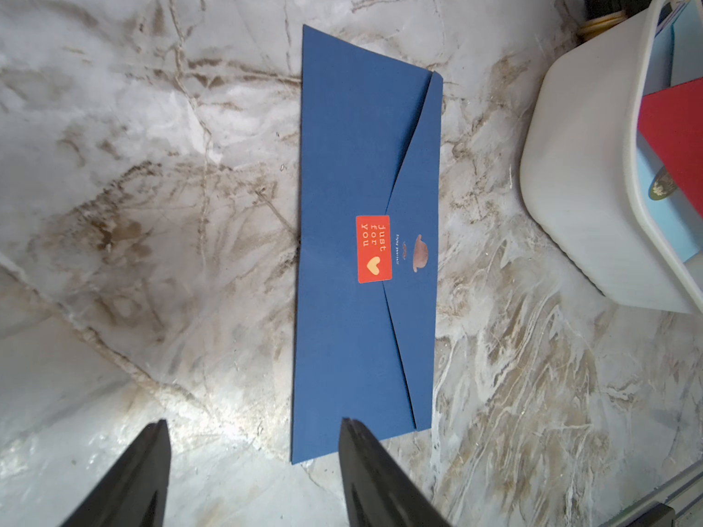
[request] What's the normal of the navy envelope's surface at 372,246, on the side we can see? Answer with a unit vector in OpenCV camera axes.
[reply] [0.66, 0.01, -0.75]
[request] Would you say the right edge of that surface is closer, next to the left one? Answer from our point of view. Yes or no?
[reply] No
